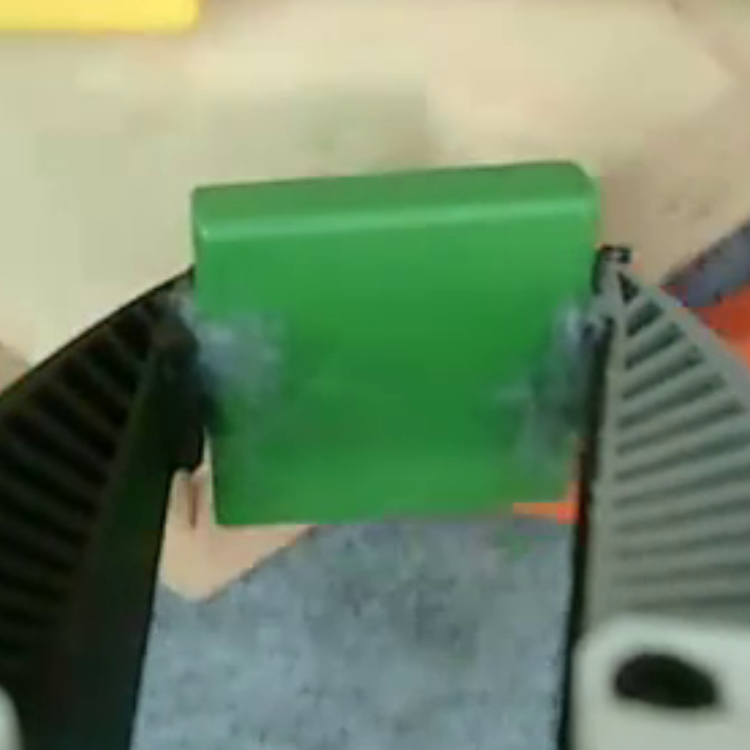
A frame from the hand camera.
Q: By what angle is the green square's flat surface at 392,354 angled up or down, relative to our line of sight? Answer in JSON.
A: {"direction": "down", "degrees": 39}
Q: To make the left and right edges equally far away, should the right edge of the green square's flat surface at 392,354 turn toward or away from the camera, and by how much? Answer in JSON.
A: {"turn": "toward", "degrees": 5}
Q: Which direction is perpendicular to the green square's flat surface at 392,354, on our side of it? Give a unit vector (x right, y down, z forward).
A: x=0.06, y=0.64, z=-0.77
